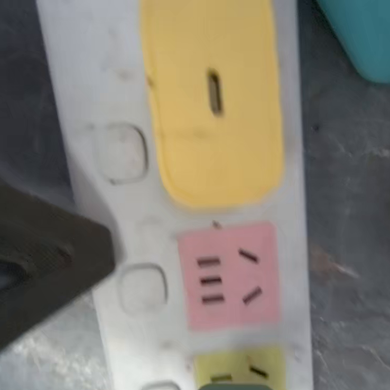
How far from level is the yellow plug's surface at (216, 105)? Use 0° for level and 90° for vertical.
1 degree
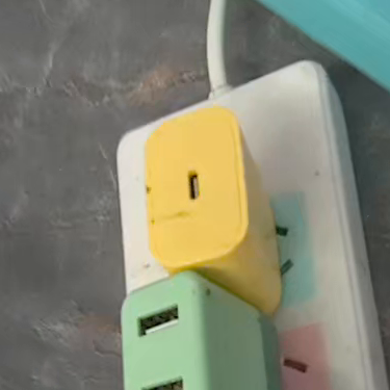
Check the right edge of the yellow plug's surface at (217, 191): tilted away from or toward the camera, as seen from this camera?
Toward
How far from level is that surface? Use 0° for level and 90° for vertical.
6 degrees
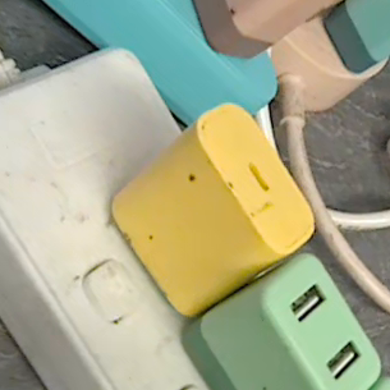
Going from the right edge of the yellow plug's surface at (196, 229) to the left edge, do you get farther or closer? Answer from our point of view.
Farther
